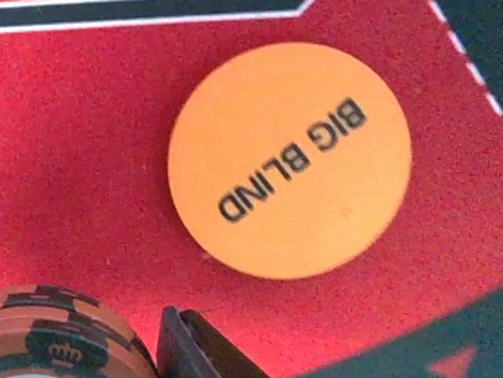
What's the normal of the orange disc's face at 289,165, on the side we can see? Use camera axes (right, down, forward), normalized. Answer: [0.31, 0.19, -0.93]
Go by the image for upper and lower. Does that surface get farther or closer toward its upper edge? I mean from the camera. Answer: closer
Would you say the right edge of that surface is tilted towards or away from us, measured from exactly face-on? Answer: away from us
